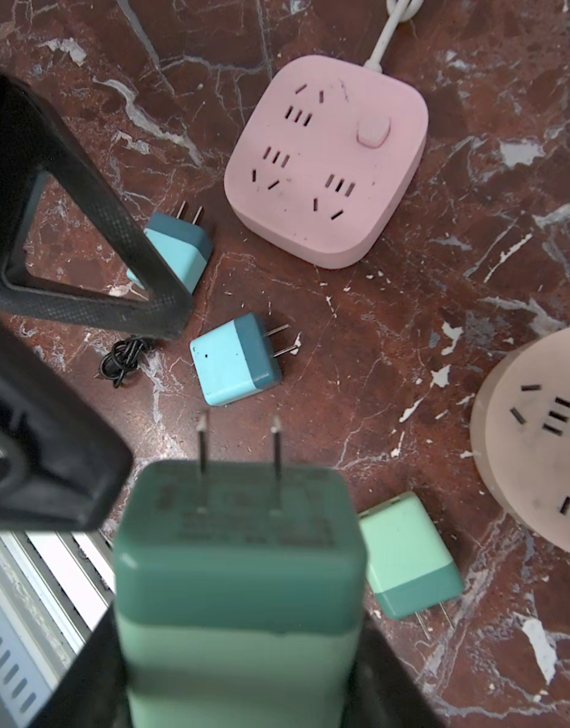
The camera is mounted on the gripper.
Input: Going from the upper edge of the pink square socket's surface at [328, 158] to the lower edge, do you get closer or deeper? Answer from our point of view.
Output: Closer
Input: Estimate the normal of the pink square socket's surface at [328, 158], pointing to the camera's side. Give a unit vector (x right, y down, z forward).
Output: x=-0.19, y=-0.11, z=-0.98
